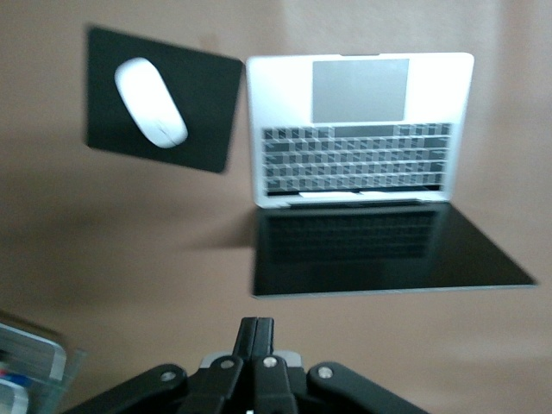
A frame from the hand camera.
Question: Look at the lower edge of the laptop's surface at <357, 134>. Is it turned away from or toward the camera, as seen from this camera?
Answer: away from the camera

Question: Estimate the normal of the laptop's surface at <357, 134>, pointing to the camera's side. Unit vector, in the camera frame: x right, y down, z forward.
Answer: x=0.03, y=0.36, z=-0.93

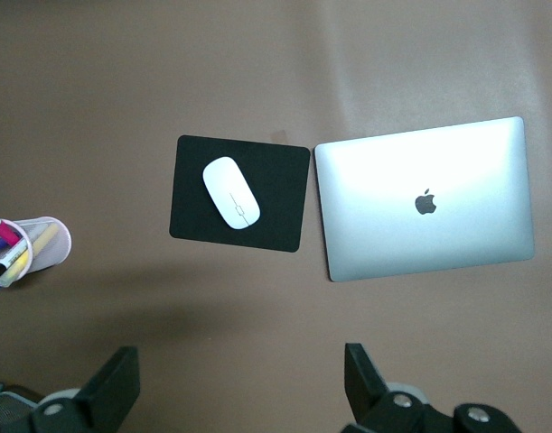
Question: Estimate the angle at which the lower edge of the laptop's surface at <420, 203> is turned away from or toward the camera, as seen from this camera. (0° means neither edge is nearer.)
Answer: 1° away from the camera

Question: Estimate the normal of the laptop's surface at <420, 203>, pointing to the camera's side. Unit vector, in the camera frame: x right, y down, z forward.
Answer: x=-0.04, y=0.06, z=-1.00

